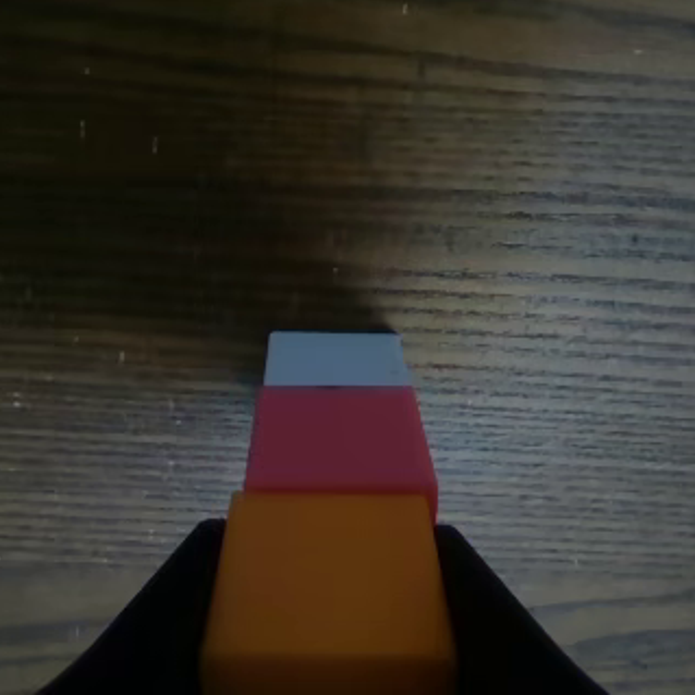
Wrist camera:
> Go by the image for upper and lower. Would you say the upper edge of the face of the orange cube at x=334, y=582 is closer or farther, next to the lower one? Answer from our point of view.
farther
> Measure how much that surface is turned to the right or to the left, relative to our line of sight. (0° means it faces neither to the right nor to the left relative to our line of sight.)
1 degree to the right
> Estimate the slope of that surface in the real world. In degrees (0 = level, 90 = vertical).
81 degrees
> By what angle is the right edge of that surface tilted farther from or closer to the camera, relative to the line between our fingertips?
1 degree farther from the camera
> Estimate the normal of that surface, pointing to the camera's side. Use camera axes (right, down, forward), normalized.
x=0.02, y=-0.83, z=-0.55
